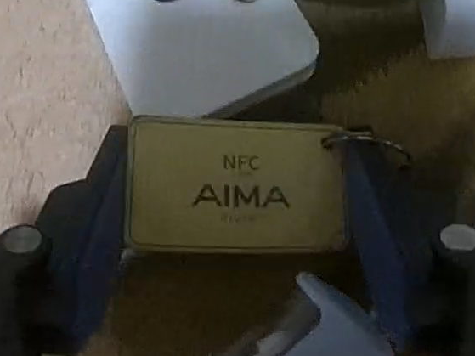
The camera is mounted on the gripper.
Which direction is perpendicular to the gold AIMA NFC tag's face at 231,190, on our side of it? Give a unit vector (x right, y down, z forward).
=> [0.13, -0.03, -0.99]
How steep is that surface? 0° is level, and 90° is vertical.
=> 17°.
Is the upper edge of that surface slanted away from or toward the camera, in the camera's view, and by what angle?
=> 0°.
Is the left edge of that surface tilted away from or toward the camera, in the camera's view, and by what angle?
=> 7° toward the camera.
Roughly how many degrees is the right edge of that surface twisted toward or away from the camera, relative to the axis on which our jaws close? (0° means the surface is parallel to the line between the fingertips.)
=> 7° away from the camera.
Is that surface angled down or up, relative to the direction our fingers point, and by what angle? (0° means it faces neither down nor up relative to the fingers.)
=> 35° up.
